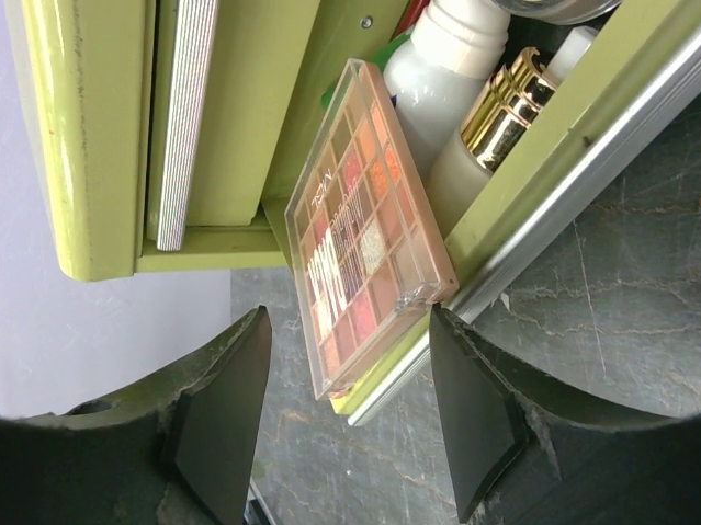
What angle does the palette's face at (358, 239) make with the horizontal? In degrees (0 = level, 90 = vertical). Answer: 5°
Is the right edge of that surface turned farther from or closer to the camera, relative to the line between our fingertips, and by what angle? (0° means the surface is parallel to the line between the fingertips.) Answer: Closer to the camera by 64°
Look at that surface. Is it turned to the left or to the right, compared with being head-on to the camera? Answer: To the left
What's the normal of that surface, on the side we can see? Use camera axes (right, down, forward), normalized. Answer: (-0.90, -0.05, -0.44)
